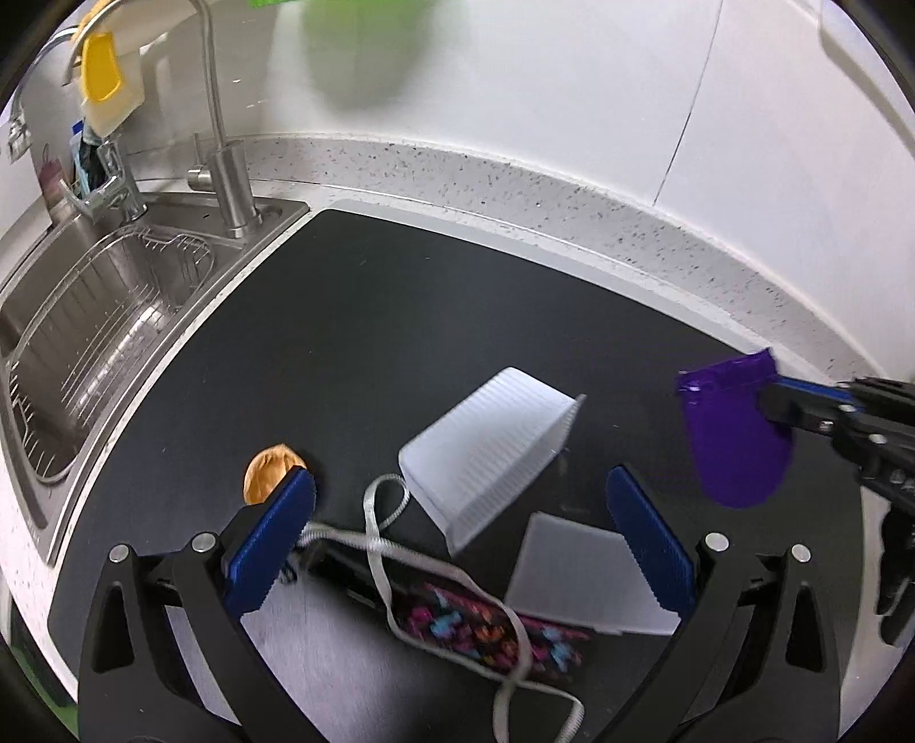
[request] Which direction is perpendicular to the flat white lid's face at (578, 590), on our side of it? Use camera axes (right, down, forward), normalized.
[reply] x=0.11, y=-0.54, z=-0.83
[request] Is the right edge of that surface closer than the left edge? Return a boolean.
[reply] false
